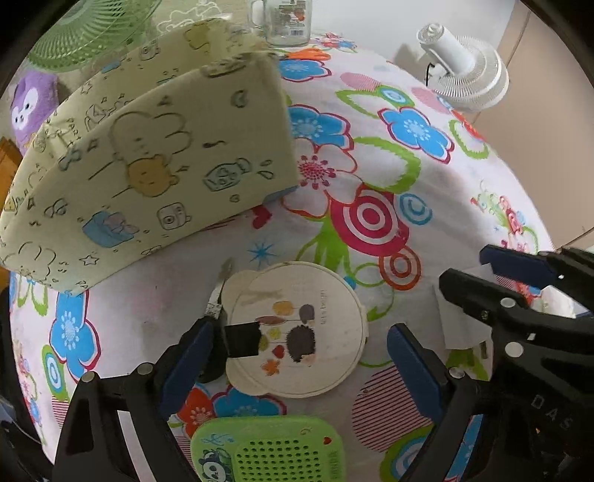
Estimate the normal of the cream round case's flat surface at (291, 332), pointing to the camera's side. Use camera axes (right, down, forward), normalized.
(0.01, -0.40, -0.92)
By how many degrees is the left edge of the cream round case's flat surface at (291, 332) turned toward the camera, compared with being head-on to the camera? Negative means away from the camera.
-1
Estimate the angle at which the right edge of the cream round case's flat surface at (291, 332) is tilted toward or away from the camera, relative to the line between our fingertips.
0 degrees.
